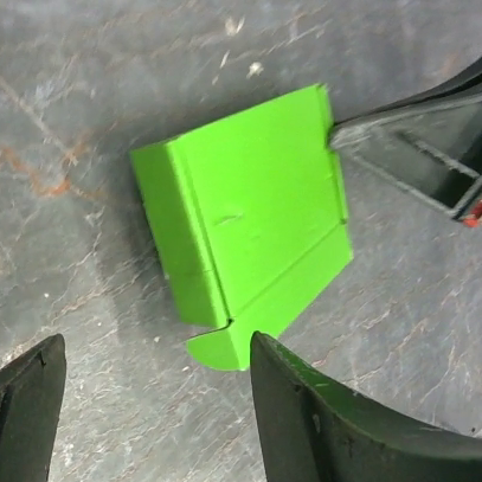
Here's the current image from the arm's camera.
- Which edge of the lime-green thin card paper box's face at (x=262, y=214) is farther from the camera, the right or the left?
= Right
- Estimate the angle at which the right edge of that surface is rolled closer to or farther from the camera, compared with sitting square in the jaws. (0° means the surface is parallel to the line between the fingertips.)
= Farther by 43°
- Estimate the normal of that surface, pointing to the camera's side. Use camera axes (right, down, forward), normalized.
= x=0.79, y=-0.05, z=-0.61
